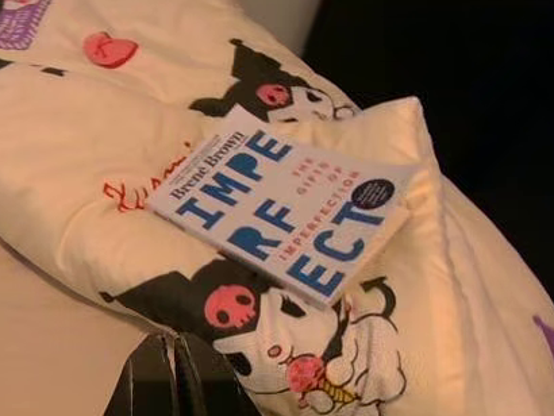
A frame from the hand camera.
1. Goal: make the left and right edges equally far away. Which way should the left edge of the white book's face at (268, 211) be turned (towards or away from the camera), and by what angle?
turn it towards the camera by 2 deg
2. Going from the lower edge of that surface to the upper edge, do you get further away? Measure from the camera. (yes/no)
yes
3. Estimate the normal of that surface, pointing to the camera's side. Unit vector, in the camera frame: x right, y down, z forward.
[-0.01, -0.68, -0.73]
